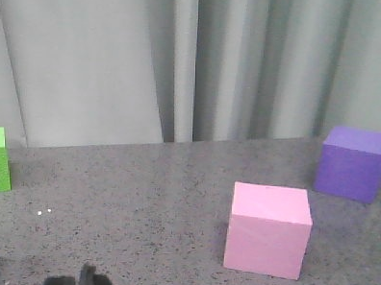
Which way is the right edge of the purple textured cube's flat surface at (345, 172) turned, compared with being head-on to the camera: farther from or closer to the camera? Closer
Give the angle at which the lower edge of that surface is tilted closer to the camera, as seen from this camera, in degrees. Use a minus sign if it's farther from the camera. -24
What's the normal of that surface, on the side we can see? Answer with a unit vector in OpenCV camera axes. [-0.42, 0.35, -0.84]
